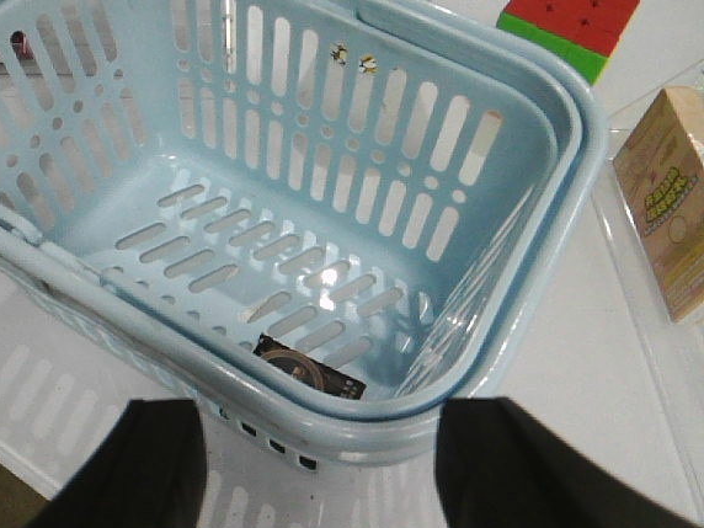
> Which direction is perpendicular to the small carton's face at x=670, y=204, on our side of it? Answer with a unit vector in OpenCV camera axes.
[-0.99, -0.02, -0.15]
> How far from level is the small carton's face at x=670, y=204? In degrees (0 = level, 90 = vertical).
89 degrees.
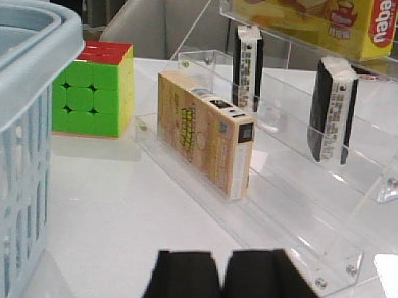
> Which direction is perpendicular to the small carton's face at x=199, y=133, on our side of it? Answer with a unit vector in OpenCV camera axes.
[-0.86, 0.17, -0.48]
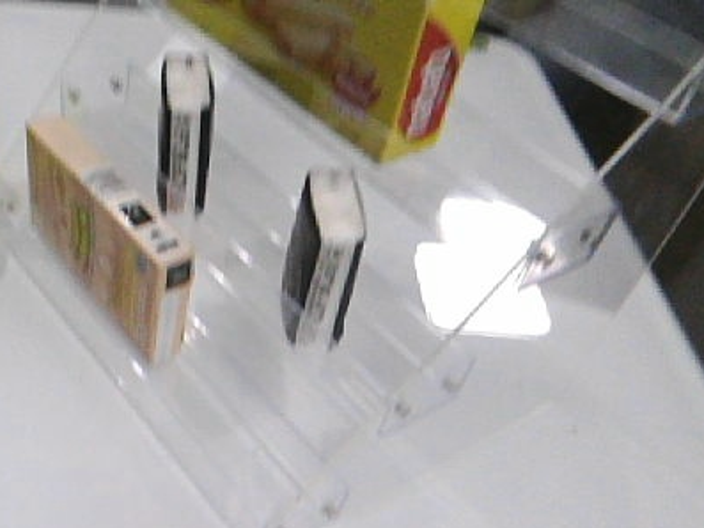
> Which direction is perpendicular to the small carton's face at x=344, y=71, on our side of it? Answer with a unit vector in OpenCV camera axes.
[-0.72, 0.32, -0.61]
